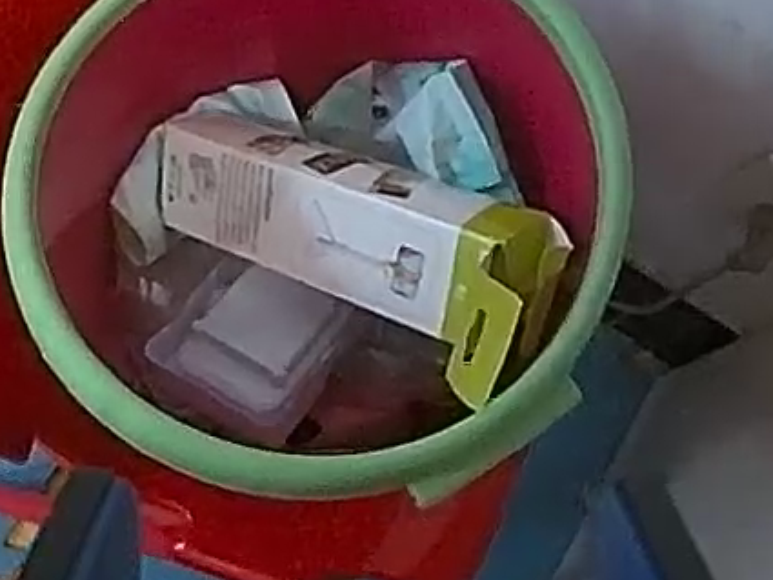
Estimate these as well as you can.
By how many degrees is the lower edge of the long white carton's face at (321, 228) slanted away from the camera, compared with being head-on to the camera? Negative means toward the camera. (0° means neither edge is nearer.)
13

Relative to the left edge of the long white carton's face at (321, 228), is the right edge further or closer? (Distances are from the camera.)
closer

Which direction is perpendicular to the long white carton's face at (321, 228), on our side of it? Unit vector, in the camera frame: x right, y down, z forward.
x=-0.55, y=0.23, z=-0.81

